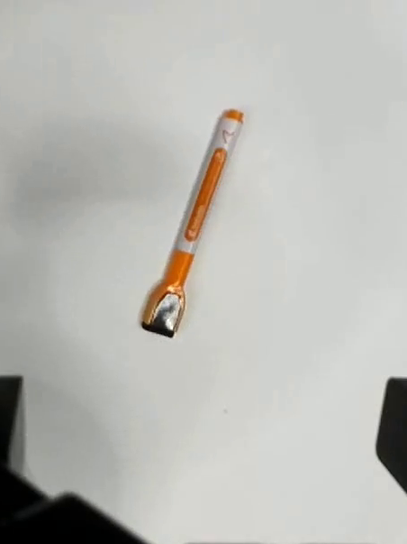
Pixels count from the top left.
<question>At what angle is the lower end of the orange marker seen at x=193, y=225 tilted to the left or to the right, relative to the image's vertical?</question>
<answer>19° left</answer>
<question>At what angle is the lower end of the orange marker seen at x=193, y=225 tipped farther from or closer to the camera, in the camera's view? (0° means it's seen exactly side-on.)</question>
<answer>1° farther</answer>
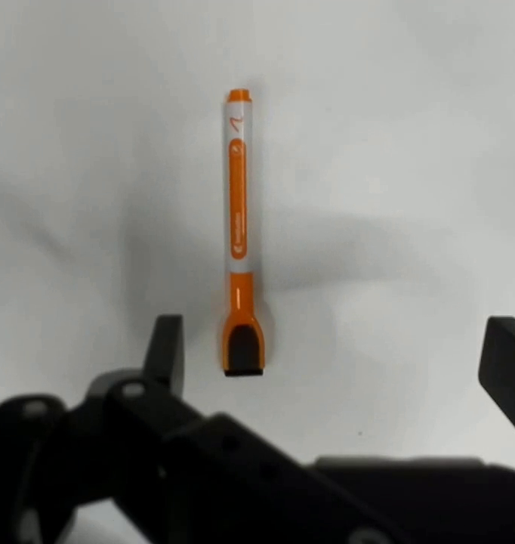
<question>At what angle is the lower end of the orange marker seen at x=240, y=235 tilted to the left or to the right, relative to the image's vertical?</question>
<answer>2° right</answer>
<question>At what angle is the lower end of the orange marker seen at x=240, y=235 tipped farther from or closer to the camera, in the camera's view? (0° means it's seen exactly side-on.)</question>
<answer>7° farther</answer>
